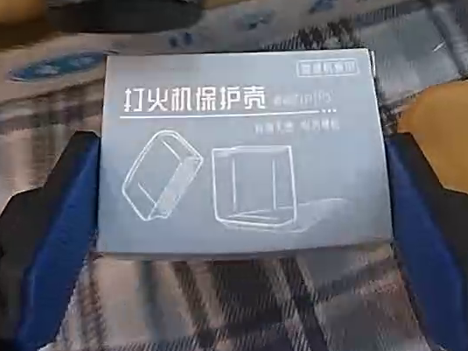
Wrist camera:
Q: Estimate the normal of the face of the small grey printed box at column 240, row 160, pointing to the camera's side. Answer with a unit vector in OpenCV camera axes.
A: x=0.02, y=-0.26, z=-0.97
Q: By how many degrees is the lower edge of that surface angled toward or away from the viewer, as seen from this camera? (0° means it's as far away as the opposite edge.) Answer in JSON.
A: {"direction": "toward", "degrees": 16}
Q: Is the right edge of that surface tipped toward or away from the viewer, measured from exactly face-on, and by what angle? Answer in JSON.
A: {"direction": "away", "degrees": 2}
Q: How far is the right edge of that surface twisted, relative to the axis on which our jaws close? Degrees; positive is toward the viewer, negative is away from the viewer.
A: -1
